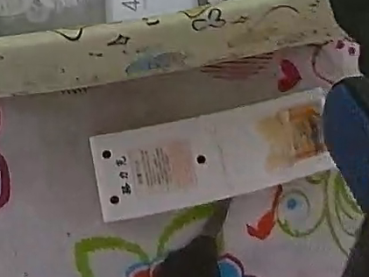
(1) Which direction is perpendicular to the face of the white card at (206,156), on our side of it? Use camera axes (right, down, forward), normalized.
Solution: (0.12, -0.07, -0.99)
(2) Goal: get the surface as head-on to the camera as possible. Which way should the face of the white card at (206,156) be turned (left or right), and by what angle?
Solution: turn it 9 deg left
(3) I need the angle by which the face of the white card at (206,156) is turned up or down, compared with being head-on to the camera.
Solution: 2 deg up
